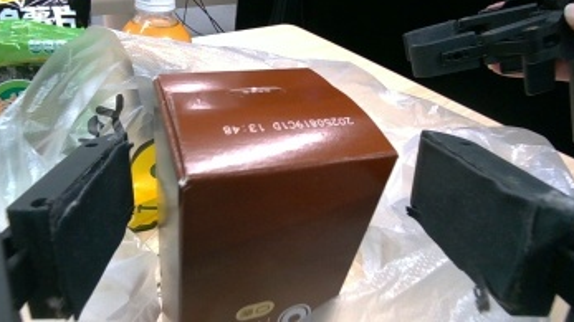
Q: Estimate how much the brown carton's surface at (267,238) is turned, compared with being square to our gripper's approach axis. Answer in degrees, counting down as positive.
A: 17
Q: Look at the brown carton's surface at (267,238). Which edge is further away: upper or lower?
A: Lower
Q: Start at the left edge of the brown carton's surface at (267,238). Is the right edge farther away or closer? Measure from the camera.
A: Farther away
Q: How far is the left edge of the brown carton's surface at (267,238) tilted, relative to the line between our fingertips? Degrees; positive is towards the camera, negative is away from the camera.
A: 17
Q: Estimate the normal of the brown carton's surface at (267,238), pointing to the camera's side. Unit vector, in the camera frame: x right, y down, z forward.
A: [0.38, 0.62, -0.69]
